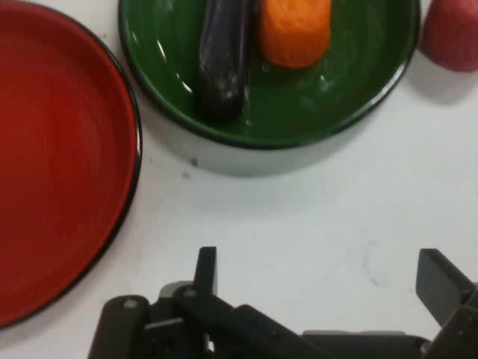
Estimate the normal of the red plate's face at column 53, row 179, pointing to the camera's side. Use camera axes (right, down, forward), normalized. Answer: [-0.04, -0.20, -0.98]
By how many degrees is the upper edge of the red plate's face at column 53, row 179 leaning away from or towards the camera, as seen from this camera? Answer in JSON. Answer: {"direction": "away", "degrees": 12}
